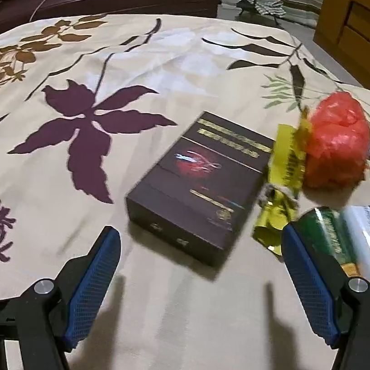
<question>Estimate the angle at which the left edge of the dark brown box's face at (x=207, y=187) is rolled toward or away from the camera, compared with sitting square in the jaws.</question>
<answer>5 degrees toward.</answer>
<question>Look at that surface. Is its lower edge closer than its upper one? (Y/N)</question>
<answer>Y</answer>
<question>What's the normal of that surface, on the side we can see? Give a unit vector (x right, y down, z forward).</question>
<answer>x=0.05, y=-0.60, z=-0.80</answer>
